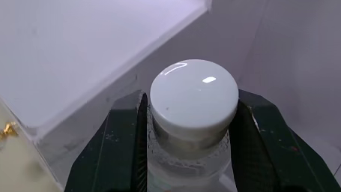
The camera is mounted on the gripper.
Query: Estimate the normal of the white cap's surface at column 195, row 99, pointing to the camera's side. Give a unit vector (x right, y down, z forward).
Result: x=0.01, y=-0.62, z=-0.78
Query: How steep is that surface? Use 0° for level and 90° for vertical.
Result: 4 degrees
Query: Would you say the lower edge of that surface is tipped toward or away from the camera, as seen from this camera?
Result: Toward the camera
